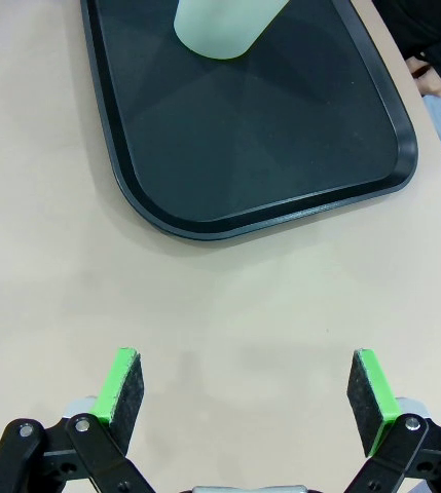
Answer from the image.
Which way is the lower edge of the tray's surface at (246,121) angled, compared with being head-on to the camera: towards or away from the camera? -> towards
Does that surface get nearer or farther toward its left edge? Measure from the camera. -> nearer
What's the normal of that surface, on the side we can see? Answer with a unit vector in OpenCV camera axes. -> [0.28, -0.17, -0.95]
